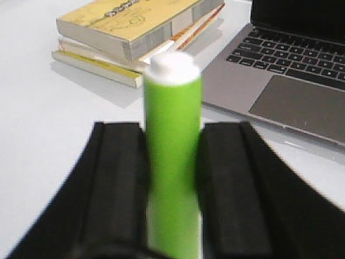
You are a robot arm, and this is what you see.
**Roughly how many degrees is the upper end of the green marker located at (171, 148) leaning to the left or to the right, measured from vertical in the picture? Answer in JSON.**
{"direction": "left", "degrees": 2}

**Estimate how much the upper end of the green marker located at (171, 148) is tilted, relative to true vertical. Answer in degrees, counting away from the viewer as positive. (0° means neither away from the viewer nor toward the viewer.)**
11

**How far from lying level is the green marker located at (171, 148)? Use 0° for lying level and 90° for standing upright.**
78°.

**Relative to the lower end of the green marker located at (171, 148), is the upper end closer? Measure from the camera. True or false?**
True.

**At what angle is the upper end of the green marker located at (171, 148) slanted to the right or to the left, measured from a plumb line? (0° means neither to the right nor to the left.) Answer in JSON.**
{"direction": "right", "degrees": 3}

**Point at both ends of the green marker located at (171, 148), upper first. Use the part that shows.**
(169, 52) and (174, 258)

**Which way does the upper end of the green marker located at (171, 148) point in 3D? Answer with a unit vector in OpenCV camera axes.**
(-0.02, -0.87, -0.49)

